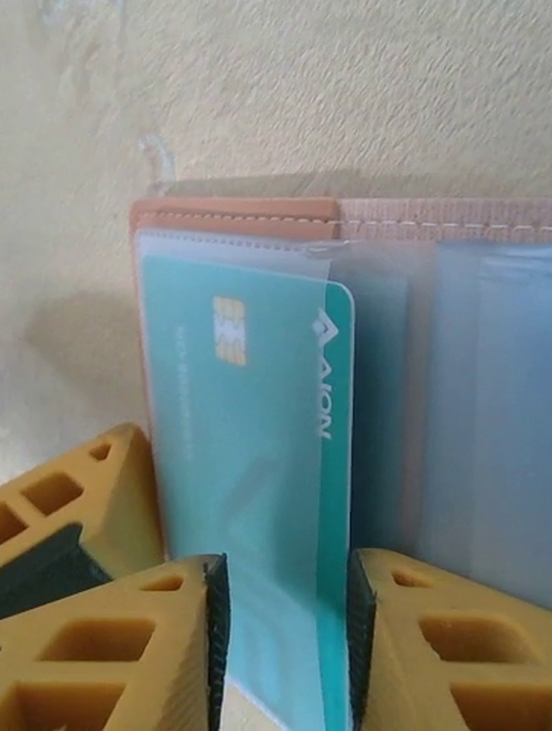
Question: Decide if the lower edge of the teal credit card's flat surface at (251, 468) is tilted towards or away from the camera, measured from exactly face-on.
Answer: away

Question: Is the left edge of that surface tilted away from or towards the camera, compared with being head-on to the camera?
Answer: away

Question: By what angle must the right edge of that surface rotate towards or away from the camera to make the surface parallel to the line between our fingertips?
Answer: turn it 45 degrees away from the camera

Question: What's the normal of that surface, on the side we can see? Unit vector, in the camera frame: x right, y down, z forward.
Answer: (-0.73, 0.22, -0.65)

